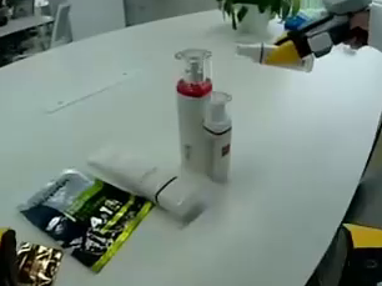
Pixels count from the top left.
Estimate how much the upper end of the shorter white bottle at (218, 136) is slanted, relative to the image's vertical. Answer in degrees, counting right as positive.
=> -2
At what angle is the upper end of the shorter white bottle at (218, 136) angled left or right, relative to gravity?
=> 3° left
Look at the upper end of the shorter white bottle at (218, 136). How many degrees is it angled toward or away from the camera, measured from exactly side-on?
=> 32° toward
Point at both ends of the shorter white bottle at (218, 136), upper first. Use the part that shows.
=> (216, 91) and (219, 181)
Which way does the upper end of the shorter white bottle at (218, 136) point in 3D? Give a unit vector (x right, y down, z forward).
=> x=-0.07, y=-0.84, z=-0.53
